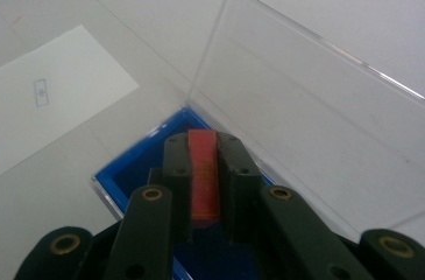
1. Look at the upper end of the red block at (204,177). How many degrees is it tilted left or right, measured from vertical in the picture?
3 degrees left
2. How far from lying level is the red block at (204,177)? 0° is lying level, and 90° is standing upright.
3 degrees
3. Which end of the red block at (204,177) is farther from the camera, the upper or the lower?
the upper end
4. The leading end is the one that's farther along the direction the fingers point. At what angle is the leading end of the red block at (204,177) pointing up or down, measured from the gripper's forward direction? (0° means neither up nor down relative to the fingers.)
42 degrees up
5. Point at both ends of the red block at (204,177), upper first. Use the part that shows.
(202,129) and (207,228)
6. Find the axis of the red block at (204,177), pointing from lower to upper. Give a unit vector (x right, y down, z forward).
[-0.07, -0.86, 0.50]
